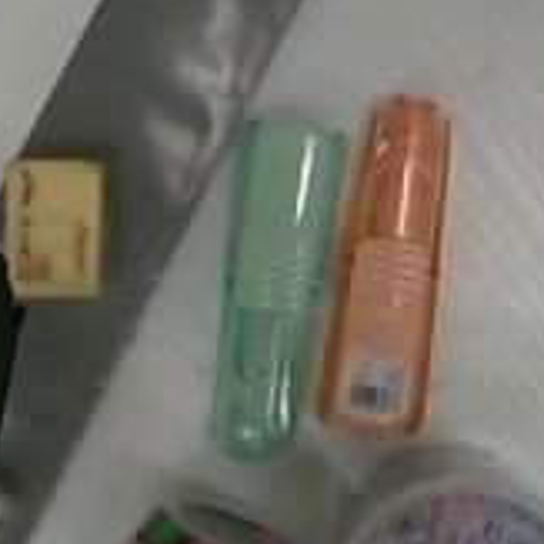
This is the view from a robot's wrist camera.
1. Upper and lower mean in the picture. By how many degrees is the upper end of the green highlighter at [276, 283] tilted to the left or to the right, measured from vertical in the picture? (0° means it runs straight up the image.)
7° to the right
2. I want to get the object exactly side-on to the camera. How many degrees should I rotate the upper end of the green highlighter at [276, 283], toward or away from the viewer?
Turn it 4° away from the viewer
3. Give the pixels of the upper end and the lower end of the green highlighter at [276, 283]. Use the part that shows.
[298, 115] and [254, 457]
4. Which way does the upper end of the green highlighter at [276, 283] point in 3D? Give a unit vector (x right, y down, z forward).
[0.12, -0.99, -0.06]
